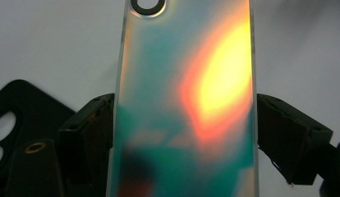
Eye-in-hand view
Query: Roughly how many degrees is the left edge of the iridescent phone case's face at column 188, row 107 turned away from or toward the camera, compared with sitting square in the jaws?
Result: 2° away from the camera
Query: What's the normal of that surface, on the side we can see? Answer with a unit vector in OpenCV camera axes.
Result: x=-0.02, y=-0.14, z=-0.99
